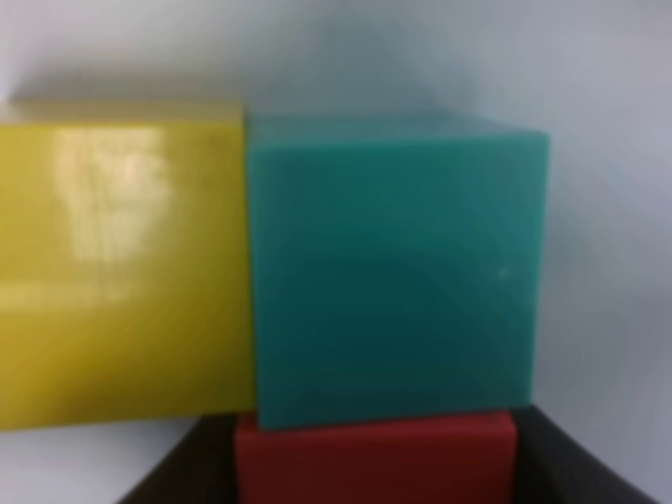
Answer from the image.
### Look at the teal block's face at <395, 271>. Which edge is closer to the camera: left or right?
The left edge.

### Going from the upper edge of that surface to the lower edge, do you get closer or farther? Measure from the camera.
Farther.

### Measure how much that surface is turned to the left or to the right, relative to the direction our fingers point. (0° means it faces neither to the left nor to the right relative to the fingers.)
To the right by 8 degrees.

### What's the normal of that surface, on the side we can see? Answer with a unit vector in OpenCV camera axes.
(0.14, 0.27, -0.95)

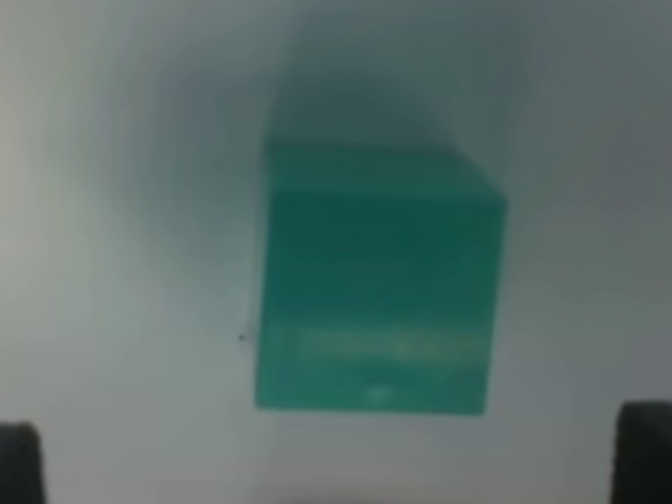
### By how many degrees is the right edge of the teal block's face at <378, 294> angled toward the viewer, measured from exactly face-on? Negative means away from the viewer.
-10

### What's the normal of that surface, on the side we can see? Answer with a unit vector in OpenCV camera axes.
(0.12, 0.24, -0.96)

